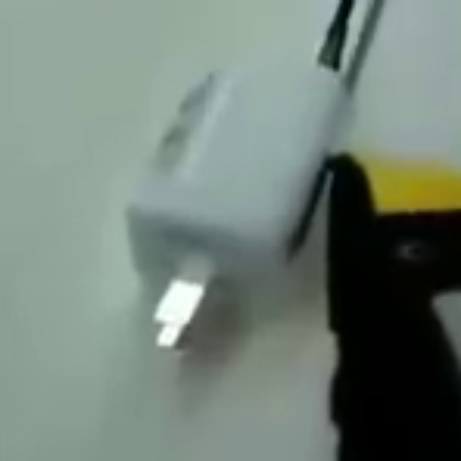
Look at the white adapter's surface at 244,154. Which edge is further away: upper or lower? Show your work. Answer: Normal (right, down, forward): x=-0.14, y=-0.55, z=-0.83
Result: upper
